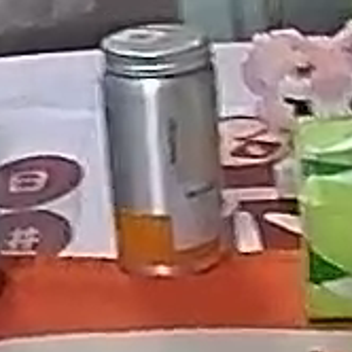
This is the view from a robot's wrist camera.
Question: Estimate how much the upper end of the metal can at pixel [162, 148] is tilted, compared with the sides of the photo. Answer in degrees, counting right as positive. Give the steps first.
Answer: Ends: upper [154, 24]; lower [171, 273]
Result: -4

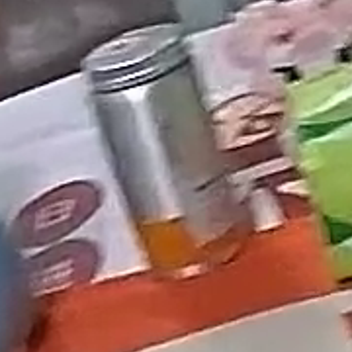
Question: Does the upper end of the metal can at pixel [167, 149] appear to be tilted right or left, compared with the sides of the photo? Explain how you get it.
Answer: Ends: upper [123, 33]; lower [213, 266]
Result: Left

